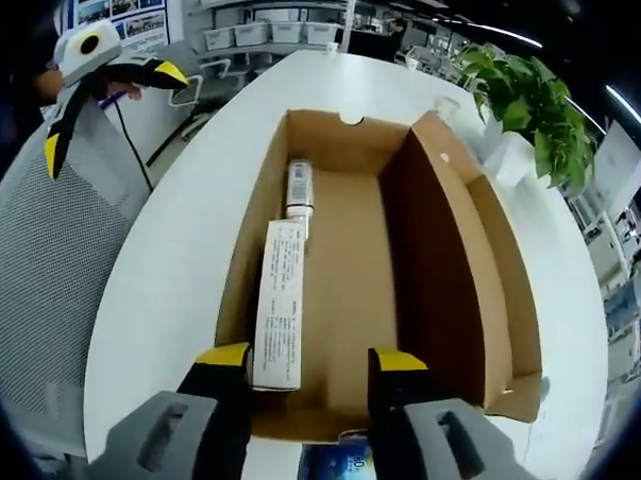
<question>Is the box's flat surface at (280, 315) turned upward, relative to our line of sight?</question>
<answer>yes</answer>
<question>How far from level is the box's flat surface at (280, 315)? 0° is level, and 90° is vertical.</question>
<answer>1°</answer>
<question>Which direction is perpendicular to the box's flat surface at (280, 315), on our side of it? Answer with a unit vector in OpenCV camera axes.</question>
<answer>x=0.11, y=-0.56, z=-0.82</answer>
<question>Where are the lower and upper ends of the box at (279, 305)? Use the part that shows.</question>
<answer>(275, 390) and (287, 220)</answer>
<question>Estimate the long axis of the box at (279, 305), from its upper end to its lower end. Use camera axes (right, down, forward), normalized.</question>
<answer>x=0.01, y=0.83, z=-0.56</answer>
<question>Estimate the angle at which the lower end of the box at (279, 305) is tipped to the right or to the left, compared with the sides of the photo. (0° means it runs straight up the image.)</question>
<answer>left by 4°</answer>
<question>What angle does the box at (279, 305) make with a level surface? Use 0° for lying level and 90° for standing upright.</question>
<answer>0°</answer>
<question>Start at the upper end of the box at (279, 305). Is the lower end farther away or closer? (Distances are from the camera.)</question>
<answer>closer</answer>
